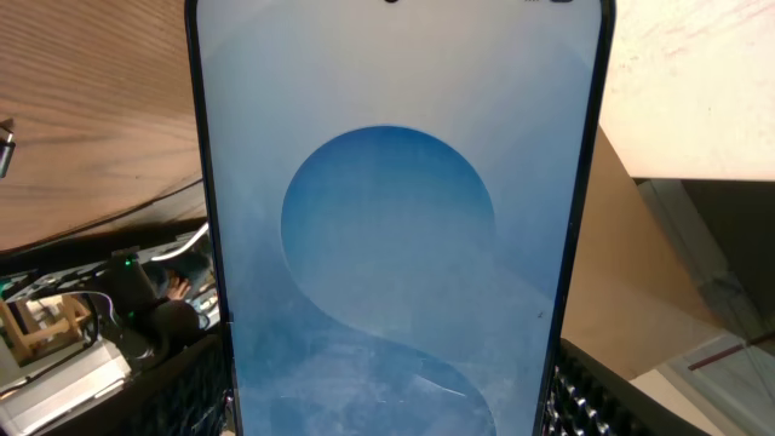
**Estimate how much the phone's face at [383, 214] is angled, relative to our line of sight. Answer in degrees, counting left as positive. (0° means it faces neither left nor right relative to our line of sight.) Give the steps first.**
Normal (right, down, forward): [-0.08, 0.29, -0.95]
Result: 6

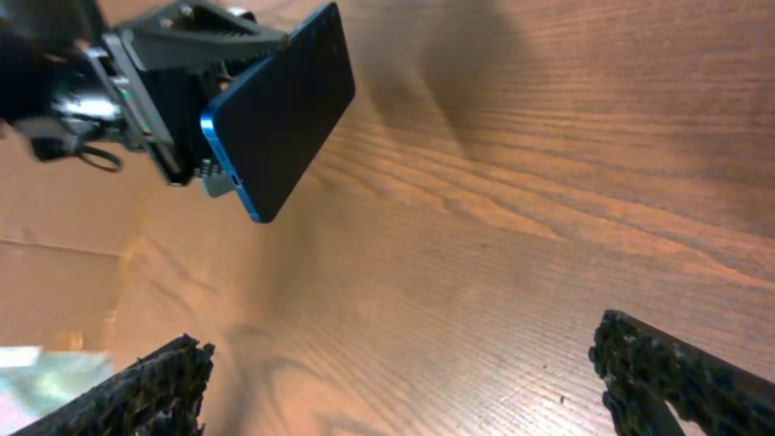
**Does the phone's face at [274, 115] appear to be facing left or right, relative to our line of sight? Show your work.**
Normal (right, down, forward): [0.95, 0.10, -0.31]
Result: Right

